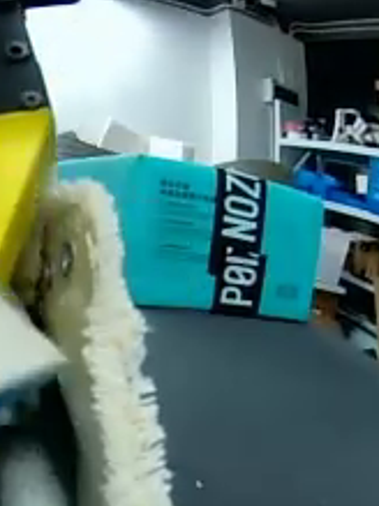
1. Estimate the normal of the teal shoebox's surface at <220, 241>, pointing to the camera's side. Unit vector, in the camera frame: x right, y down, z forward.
x=0.47, y=0.18, z=-0.87
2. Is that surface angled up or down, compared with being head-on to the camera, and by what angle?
down by 11 deg
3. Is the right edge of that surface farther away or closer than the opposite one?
farther away
